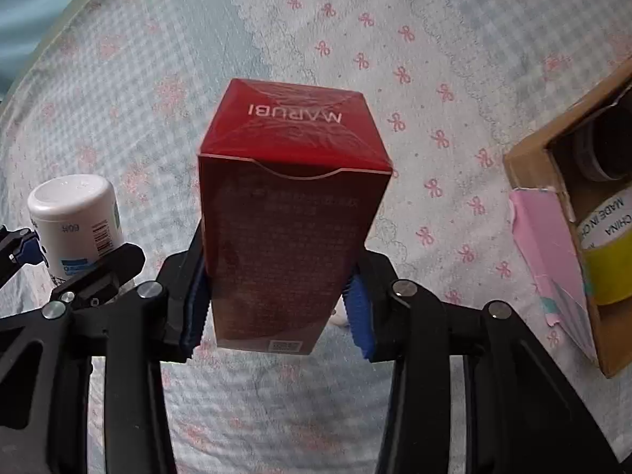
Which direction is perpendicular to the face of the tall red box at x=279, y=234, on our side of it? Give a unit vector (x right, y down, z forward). x=0.02, y=0.71, z=-0.70
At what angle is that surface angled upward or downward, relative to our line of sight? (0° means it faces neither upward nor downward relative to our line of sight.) Down by 45 degrees.
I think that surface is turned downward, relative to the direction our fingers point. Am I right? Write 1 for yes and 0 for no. 1
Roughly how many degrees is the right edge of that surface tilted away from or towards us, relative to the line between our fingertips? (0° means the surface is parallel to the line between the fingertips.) Towards by 5 degrees.
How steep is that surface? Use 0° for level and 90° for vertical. 40 degrees.
